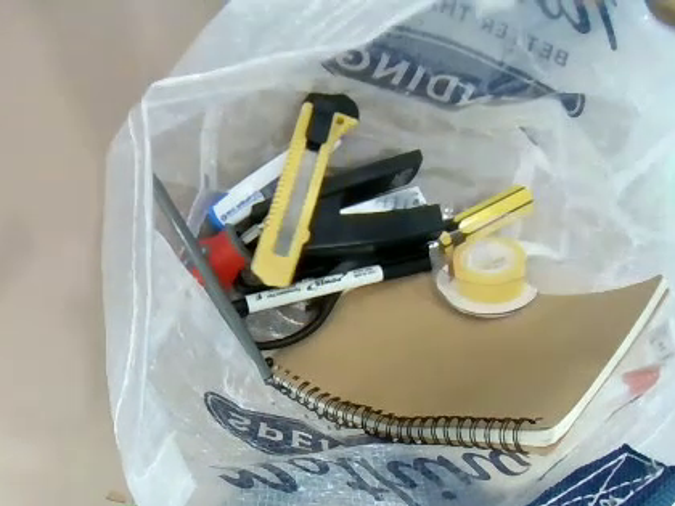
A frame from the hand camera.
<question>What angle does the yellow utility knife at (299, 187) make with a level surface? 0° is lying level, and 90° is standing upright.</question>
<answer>1 deg</answer>
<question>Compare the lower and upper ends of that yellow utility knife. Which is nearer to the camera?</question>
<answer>lower</answer>
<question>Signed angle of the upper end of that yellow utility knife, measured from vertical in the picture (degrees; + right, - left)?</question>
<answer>18</answer>
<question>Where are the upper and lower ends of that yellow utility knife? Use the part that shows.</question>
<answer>(330, 90) and (268, 285)</answer>
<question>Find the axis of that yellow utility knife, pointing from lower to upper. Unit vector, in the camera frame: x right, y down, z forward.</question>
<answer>[0.30, -0.93, 0.21]</answer>
